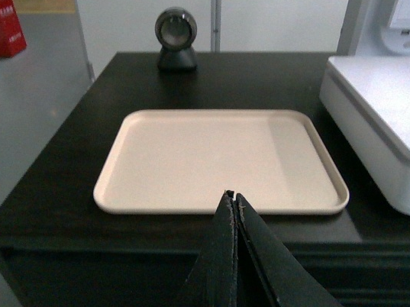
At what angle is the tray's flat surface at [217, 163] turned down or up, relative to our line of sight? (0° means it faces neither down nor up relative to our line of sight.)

up by 50°

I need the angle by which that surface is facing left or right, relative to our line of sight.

0°

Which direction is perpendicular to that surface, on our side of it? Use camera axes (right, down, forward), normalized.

x=-0.02, y=-0.79, z=-0.61

